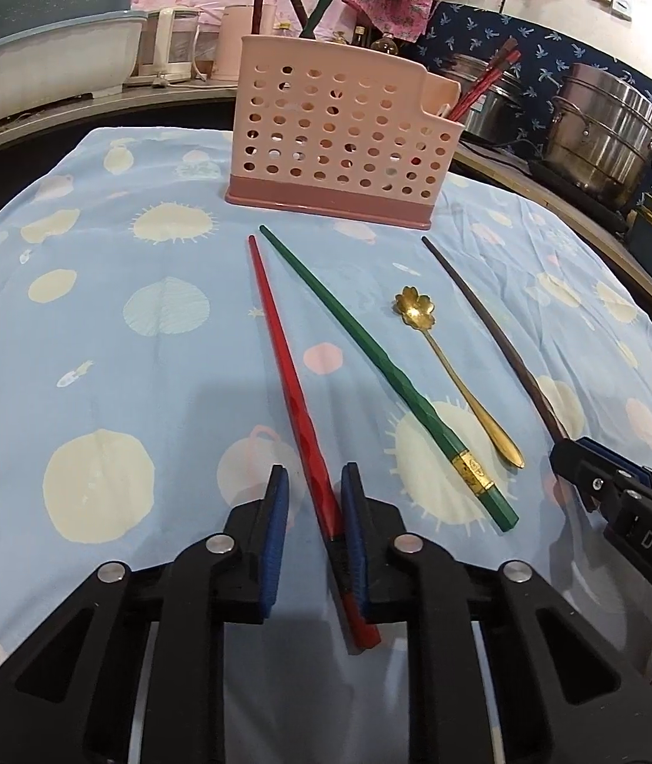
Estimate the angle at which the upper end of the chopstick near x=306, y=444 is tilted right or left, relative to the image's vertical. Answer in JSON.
{"direction": "left", "degrees": 15}

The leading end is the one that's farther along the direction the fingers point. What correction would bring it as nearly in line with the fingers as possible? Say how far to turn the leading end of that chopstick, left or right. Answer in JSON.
{"turn": "right", "degrees": 17}

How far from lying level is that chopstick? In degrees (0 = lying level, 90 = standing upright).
1 degree

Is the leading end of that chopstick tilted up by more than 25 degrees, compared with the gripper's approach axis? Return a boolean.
true

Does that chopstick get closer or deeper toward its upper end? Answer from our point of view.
deeper

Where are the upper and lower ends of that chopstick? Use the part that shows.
x=252, y=235 and x=366, y=649

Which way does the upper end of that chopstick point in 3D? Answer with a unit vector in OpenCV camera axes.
x=-0.26, y=-0.76, z=0.59

